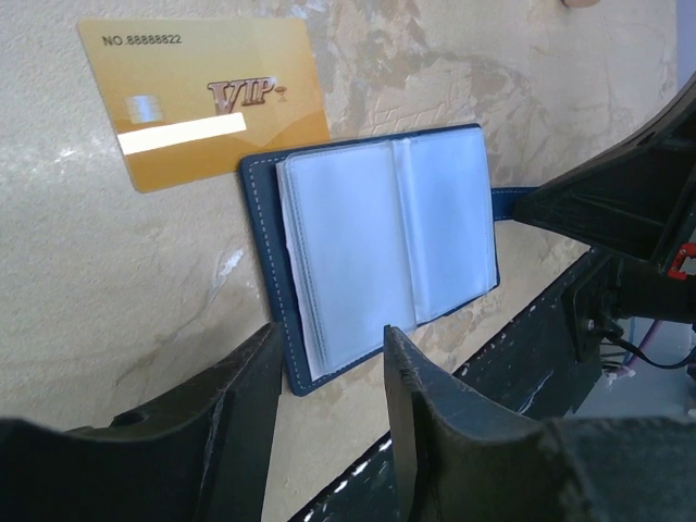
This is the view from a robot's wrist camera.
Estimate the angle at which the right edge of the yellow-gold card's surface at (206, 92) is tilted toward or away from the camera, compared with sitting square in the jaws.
39 degrees away.
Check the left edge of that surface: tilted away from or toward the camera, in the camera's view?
Toward.
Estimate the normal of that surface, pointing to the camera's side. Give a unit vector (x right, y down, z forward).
(0.63, 0.07, -0.77)
